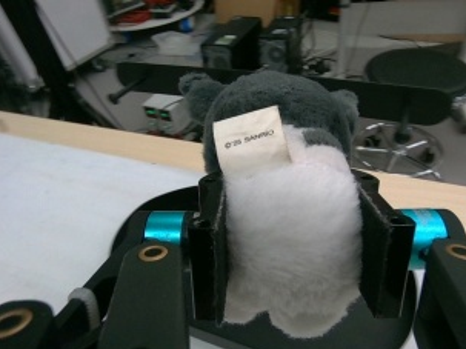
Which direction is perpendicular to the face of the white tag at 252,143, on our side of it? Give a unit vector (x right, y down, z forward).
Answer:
x=-0.32, y=-0.24, z=-0.92
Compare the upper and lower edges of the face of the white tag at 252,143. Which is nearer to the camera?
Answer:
lower
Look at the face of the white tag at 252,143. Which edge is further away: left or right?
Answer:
left
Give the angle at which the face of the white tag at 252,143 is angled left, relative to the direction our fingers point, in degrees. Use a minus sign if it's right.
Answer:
19
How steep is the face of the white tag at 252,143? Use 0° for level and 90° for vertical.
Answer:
36 degrees
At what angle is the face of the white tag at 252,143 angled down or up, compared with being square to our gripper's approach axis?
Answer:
up by 30 degrees
